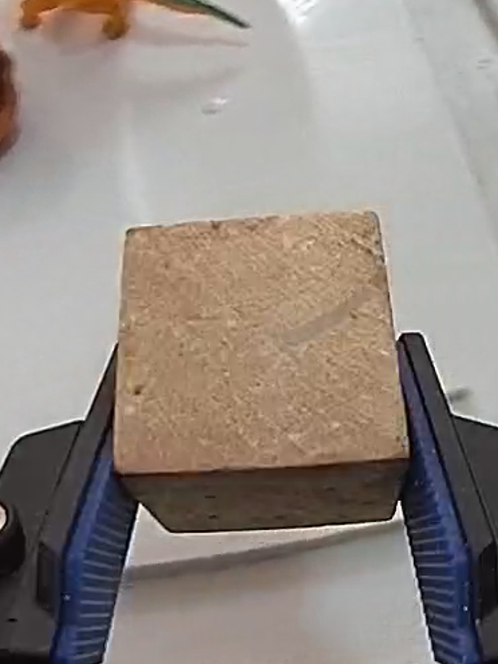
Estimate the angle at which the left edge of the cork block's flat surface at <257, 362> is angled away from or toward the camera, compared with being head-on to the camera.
Away by 6°
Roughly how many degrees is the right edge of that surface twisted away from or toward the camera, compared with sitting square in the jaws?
Toward by 5°
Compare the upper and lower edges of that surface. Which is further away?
Upper
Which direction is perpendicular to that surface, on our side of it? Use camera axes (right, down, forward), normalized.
[-0.10, -0.45, -0.89]
